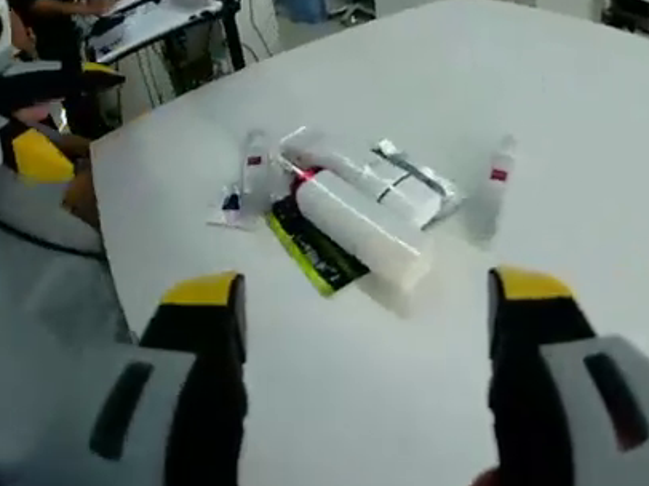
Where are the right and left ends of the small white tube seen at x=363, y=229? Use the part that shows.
x=425, y=274 and x=302, y=182
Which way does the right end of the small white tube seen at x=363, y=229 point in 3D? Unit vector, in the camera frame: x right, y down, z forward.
(0.67, 0.59, -0.45)
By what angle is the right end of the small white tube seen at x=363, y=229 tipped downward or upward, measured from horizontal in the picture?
downward by 37 degrees
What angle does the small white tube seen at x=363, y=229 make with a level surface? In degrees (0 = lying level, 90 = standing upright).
7 degrees
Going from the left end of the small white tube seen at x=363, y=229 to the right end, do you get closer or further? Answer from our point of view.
closer
